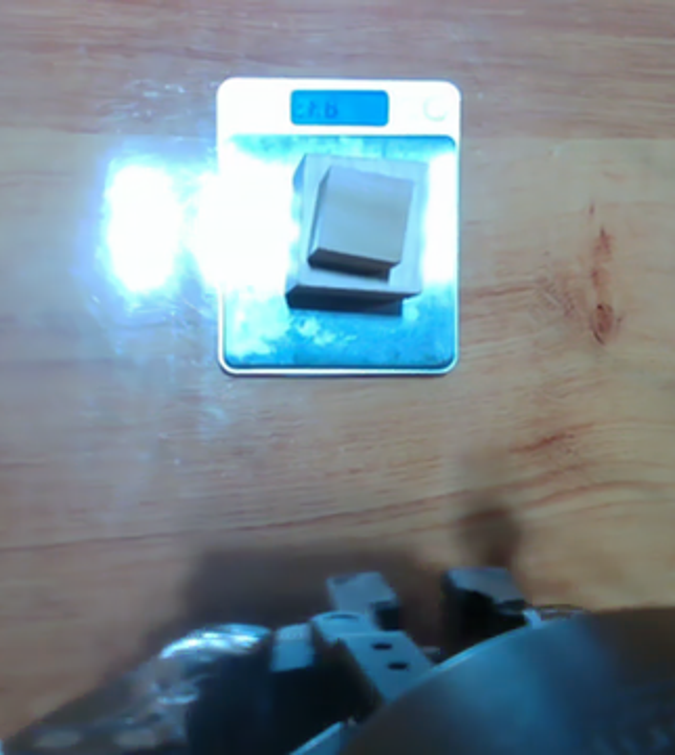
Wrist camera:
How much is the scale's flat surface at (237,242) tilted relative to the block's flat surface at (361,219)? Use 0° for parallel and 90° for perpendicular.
2°
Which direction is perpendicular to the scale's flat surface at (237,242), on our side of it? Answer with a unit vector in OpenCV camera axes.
(0.11, 0.00, -0.99)
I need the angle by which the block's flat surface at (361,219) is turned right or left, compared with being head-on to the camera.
8° right
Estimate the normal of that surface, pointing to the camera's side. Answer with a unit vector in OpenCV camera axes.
(0.11, 0.03, -0.99)
